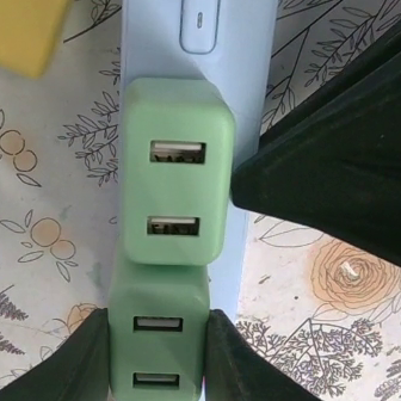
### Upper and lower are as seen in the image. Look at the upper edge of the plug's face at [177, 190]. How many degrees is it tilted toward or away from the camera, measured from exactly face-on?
toward the camera by 18 degrees

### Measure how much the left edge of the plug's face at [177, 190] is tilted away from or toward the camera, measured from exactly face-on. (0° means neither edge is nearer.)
toward the camera by 3 degrees

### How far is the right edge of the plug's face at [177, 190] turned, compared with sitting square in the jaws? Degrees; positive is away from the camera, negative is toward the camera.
1

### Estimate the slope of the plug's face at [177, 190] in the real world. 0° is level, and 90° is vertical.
1 degree

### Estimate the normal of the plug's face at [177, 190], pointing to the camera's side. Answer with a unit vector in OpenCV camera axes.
(0.08, 0.32, -0.94)

